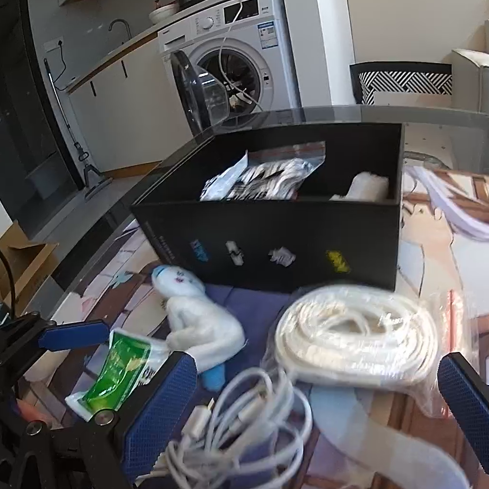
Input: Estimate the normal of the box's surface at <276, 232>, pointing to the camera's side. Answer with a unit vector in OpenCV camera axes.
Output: x=-0.42, y=0.64, z=-0.64
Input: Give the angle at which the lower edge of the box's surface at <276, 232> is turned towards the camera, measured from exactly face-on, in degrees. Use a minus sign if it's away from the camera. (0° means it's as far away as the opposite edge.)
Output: -41
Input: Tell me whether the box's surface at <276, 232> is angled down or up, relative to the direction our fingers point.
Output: down
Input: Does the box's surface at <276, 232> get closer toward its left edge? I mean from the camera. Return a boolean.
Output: false
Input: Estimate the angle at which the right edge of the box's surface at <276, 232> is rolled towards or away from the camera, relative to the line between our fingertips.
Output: 15° towards the camera
